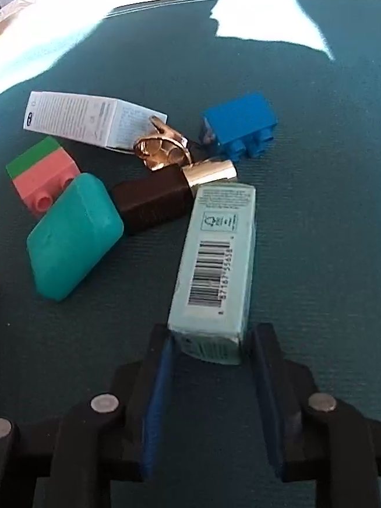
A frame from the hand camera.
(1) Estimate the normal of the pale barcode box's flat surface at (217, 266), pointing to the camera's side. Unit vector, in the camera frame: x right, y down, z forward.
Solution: (-0.15, -0.54, -0.83)
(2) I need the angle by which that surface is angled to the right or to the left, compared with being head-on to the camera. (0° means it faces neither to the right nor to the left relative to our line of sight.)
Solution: to the left by 6°
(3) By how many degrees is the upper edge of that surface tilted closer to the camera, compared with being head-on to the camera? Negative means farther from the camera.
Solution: -31
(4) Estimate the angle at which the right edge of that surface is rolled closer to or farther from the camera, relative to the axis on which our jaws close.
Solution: closer to the camera by 6°
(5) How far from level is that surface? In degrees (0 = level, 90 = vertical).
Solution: 4°
